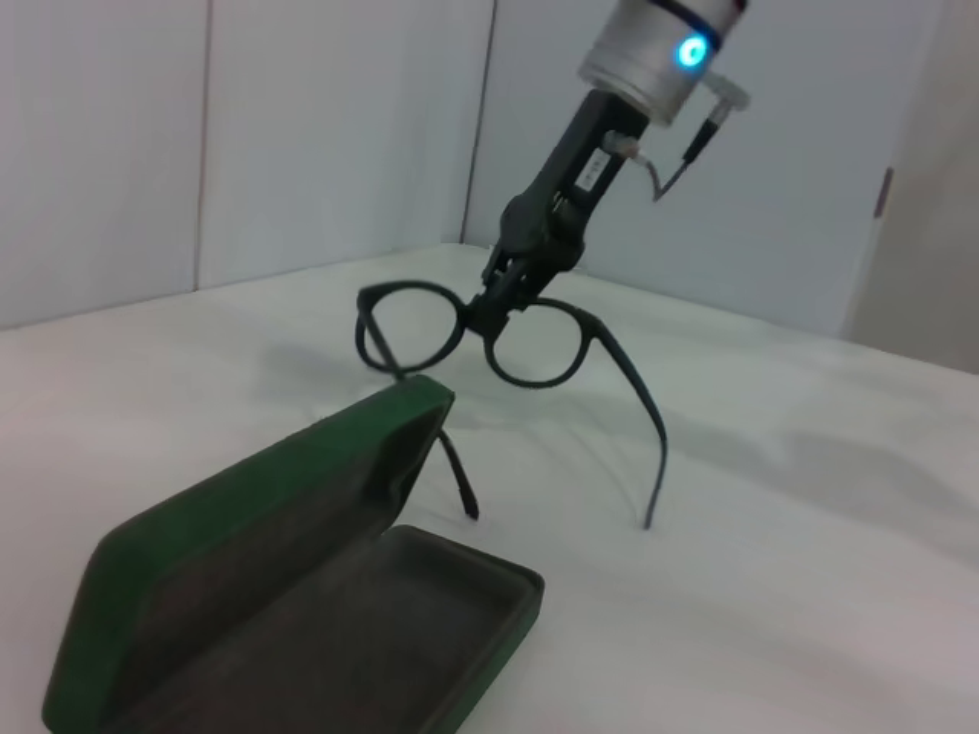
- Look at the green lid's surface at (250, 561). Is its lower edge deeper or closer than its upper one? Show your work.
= Normal (right, down, forward): [0.81, 0.54, -0.23]
Result: Deeper
